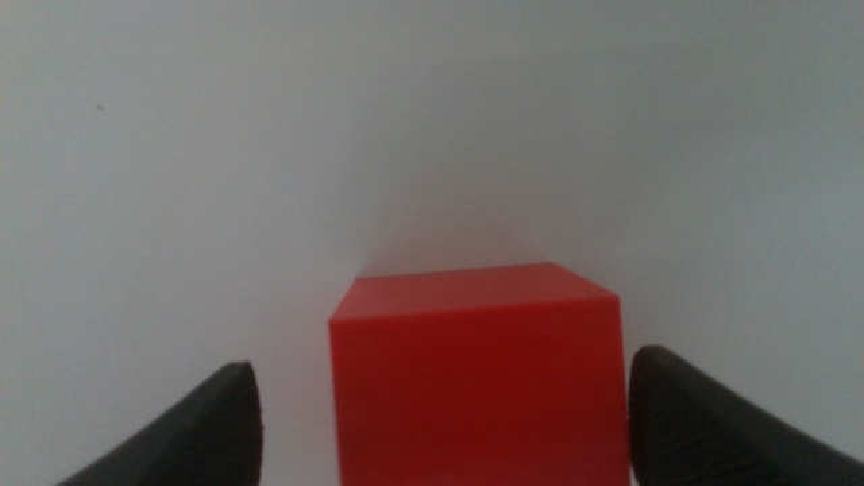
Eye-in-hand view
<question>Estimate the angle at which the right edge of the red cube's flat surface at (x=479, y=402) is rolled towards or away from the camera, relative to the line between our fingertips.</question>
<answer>Away by 4°</answer>
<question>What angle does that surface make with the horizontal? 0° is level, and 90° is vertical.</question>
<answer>2°</answer>
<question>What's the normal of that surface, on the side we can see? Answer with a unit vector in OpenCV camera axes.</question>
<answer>x=0.05, y=0.00, z=-1.00</answer>
